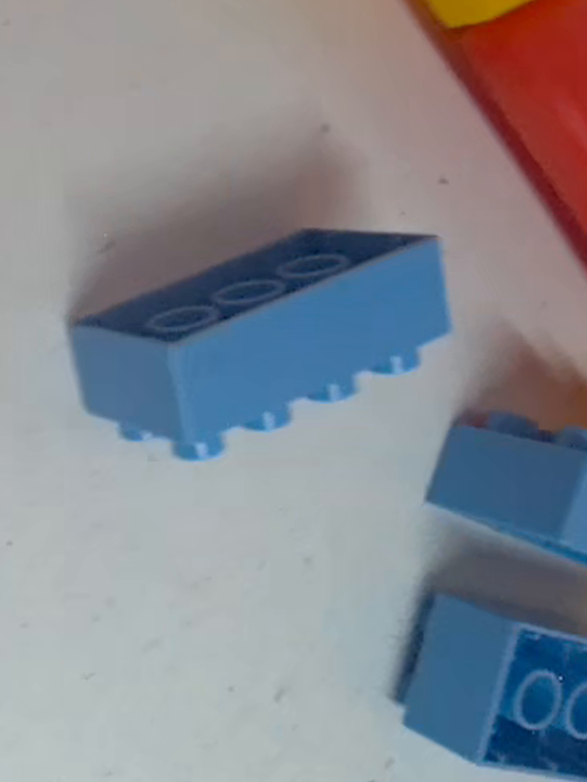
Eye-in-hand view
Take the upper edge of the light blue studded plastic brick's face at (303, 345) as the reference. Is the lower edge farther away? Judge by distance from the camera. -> yes
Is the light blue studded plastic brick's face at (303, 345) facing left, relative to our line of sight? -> no
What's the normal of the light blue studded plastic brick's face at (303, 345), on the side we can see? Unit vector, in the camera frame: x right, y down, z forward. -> [0.69, 0.15, -0.71]
